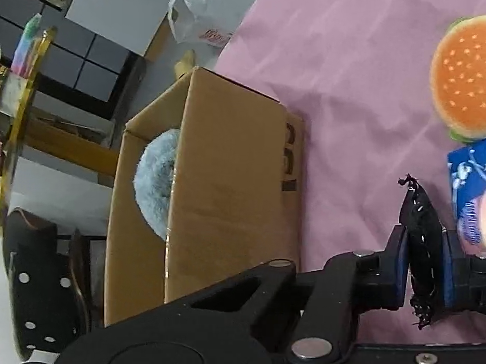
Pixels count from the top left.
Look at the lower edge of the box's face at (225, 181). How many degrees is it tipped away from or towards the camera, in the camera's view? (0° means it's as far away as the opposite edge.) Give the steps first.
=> Normal (right, down, forward): (0.48, -0.18, -0.86)
Result: Towards by 12 degrees
